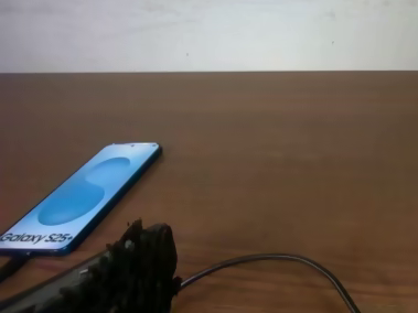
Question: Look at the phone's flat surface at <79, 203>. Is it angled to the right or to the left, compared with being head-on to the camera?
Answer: Left

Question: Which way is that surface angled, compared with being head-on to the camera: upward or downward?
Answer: Up

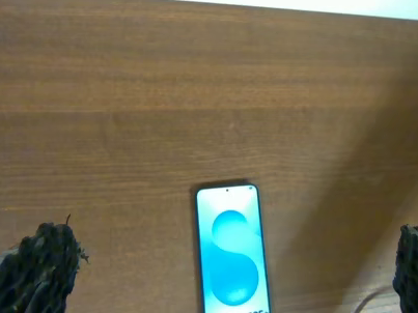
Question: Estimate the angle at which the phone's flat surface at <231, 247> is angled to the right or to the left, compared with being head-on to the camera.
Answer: Right by 13°

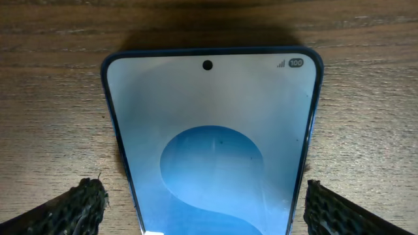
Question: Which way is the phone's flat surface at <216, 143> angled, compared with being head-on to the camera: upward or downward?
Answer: Down

